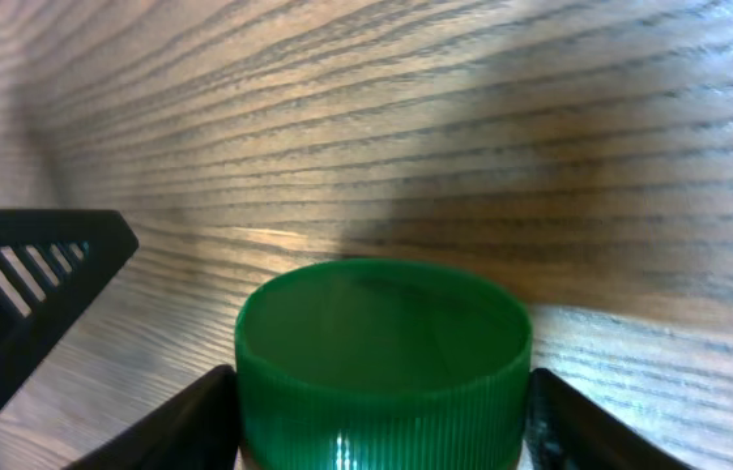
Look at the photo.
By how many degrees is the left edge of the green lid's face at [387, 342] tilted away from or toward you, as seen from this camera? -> toward me by 3°
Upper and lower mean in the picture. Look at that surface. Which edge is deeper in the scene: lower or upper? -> the upper edge
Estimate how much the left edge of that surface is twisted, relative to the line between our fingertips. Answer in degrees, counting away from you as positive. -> -2
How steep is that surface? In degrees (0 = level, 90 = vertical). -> 86°
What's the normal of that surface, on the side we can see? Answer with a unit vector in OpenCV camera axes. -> x=0.01, y=-0.93, z=-0.37
